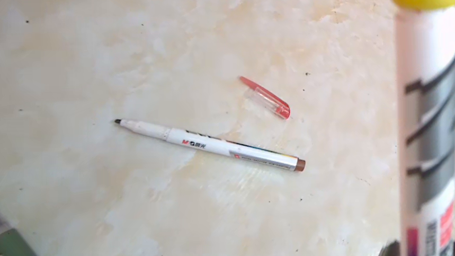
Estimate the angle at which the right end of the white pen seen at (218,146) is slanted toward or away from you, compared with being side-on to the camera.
2 deg away.

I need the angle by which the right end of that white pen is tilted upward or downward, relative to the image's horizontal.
13 deg down.

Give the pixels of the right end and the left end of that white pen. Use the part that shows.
(304,166) and (114,121)

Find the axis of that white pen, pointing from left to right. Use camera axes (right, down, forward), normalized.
[0.95, 0.30, 0.03]

